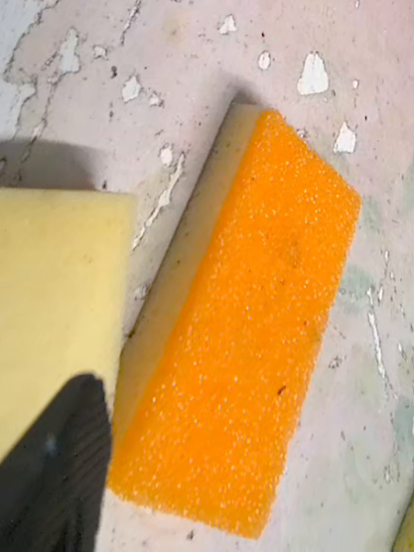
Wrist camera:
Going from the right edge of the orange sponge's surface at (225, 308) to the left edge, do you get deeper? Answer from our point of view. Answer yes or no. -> No.
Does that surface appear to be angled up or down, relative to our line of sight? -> Down.
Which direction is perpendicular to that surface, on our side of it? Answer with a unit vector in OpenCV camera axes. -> (0.68, 0.16, -0.72)
